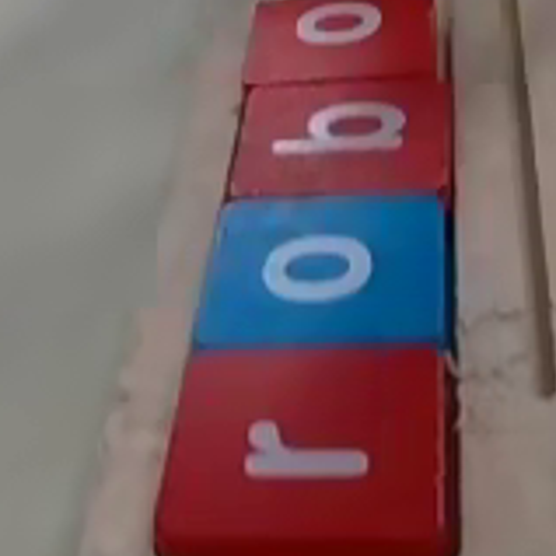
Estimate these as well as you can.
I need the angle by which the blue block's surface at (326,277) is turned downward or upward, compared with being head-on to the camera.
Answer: 53° up.
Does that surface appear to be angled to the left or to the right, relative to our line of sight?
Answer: Left.
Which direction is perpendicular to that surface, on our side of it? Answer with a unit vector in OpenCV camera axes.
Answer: (-0.15, -0.79, -0.59)
